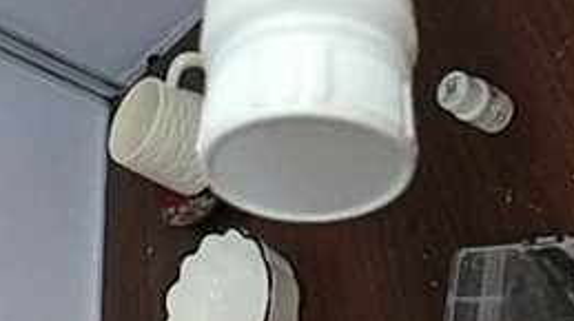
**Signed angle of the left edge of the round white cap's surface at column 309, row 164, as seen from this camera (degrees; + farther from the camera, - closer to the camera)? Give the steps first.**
Normal (right, down, forward): x=-0.05, y=0.81, z=-0.59
Result: 3

